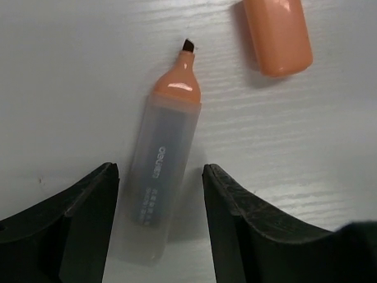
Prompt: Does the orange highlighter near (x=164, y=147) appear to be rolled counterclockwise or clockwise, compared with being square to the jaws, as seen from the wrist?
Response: Clockwise.

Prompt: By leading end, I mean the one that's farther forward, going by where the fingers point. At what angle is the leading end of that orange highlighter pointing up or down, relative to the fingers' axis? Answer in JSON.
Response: {"direction": "up", "degrees": 48}

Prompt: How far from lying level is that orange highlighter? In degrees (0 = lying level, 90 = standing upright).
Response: 4 degrees.

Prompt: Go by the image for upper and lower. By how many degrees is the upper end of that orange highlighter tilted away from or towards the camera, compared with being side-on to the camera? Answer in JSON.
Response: {"direction": "towards", "degrees": 12}

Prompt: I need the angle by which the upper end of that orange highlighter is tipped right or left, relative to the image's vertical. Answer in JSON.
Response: {"direction": "right", "degrees": 12}

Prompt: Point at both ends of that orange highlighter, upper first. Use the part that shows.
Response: (x=187, y=40) and (x=140, y=256)

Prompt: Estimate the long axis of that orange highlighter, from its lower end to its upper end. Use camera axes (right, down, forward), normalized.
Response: (0.22, -0.96, -0.16)

